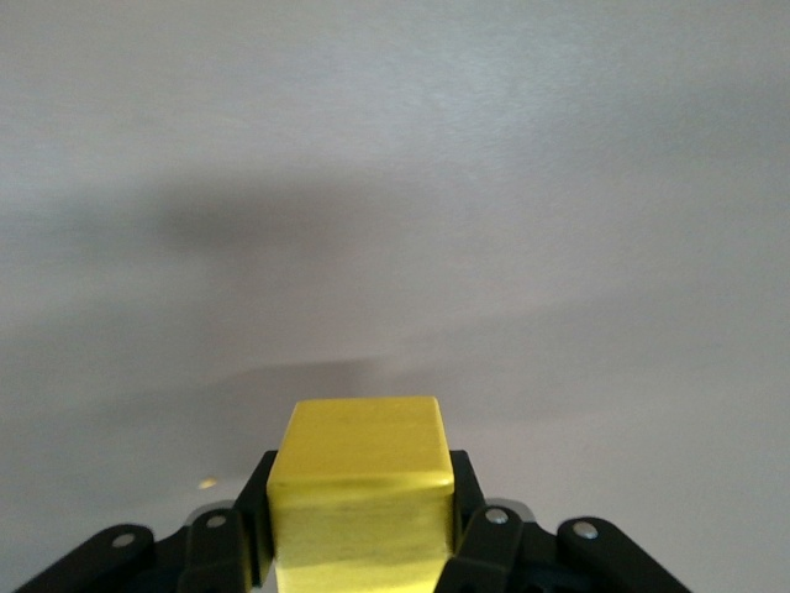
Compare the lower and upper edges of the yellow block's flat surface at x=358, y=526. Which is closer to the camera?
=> upper
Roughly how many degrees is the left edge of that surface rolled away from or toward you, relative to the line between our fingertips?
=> toward by 2 degrees
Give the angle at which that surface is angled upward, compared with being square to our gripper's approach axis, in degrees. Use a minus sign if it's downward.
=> -8
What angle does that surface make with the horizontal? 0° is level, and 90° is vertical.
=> 4 degrees
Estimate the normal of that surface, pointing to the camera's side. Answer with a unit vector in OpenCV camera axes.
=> (0.03, 0.25, -0.97)
